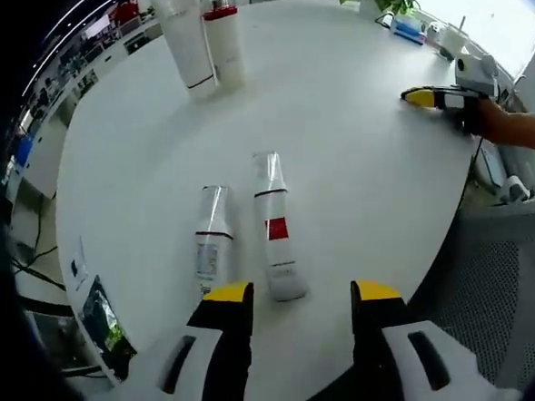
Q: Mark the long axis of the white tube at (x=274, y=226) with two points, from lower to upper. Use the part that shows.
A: (x=286, y=300) and (x=266, y=152)
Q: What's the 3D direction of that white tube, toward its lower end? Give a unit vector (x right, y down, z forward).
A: (0.10, 0.90, -0.43)
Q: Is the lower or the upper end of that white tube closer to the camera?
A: Lower.
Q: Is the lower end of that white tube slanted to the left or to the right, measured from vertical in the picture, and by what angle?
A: 8 degrees right.
